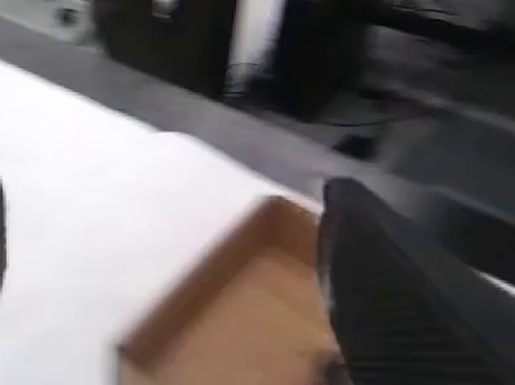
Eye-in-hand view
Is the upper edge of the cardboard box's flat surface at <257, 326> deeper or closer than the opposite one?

deeper

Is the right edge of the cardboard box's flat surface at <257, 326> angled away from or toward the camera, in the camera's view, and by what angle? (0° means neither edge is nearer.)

away by 10°

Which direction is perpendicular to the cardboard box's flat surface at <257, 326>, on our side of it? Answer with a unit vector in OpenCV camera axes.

(0.14, -0.70, -0.70)

